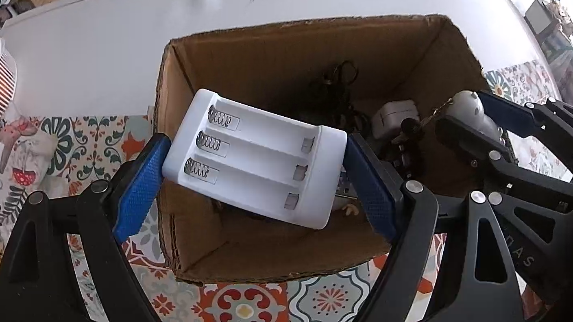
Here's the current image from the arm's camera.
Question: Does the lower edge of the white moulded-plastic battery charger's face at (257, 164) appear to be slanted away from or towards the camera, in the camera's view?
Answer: Towards the camera.

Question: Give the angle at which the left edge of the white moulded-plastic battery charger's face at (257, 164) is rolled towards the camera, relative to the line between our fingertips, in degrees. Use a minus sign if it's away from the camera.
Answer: 0

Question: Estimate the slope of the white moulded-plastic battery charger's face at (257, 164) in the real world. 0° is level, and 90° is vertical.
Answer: 3 degrees.

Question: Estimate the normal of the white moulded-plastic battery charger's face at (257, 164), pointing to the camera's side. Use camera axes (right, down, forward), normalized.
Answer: x=0.12, y=-0.21, z=-0.97

